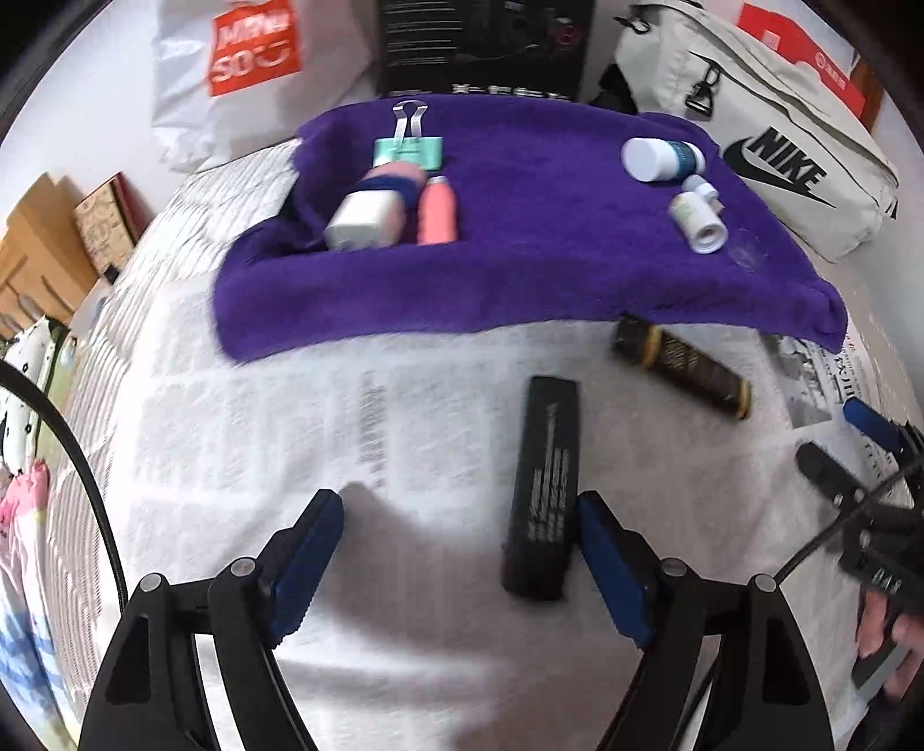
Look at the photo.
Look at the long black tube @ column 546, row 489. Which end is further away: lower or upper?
Upper
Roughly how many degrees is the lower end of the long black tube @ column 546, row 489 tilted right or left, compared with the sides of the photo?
Left by 6°
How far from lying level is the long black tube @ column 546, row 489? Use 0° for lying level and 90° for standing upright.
1°
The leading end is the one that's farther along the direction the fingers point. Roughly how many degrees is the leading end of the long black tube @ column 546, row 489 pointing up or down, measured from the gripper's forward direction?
Up by 47°
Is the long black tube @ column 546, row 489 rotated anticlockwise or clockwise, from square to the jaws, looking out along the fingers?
Clockwise
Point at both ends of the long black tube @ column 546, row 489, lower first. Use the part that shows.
column 532, row 601 and column 554, row 376
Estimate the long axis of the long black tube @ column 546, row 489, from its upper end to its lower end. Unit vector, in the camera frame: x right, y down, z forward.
x=-0.17, y=0.83, z=-0.53
